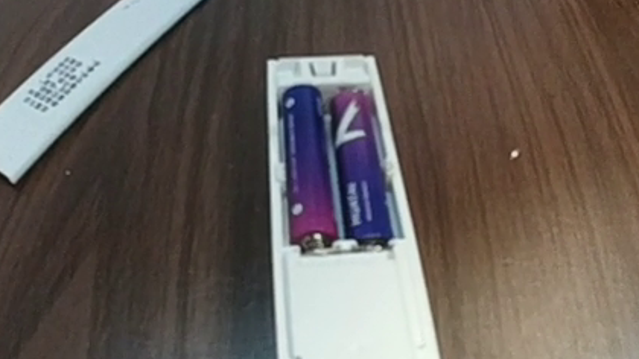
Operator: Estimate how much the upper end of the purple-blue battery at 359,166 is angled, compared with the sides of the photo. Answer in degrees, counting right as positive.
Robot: -6
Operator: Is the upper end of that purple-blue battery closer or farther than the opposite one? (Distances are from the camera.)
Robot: Farther
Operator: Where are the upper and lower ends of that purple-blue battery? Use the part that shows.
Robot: 350,90 and 368,243
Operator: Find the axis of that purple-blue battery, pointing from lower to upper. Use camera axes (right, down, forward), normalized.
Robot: (-0.04, -0.81, 0.58)
